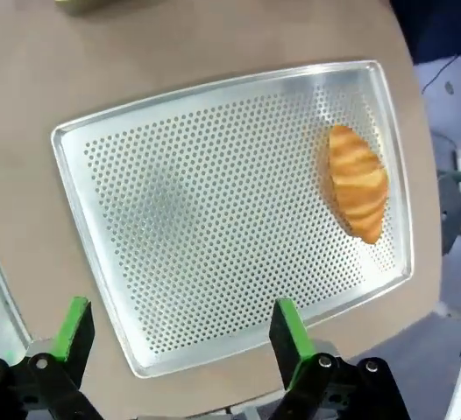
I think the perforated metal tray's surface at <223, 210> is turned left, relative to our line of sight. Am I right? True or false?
False.
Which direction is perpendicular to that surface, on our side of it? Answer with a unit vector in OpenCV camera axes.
[0.23, 0.13, -0.96]
